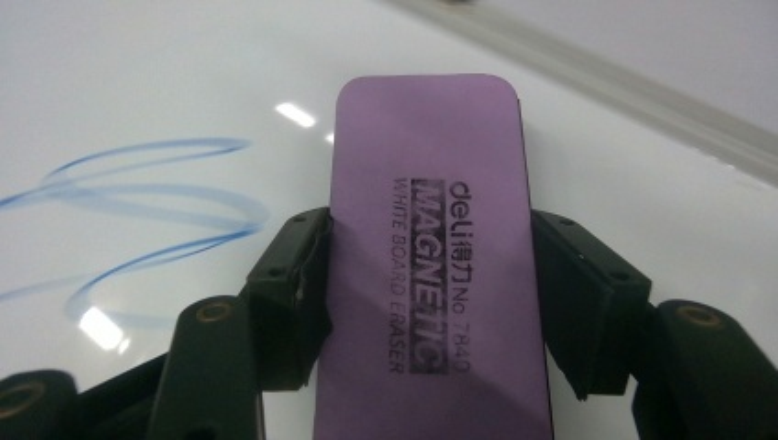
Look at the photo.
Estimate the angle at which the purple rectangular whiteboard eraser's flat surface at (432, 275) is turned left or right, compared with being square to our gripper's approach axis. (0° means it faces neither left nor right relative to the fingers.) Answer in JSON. {"direction": "left", "degrees": 5}
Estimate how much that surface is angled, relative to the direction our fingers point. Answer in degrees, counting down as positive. -32
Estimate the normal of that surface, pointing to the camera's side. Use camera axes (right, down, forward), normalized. [-0.07, -0.25, -0.97]
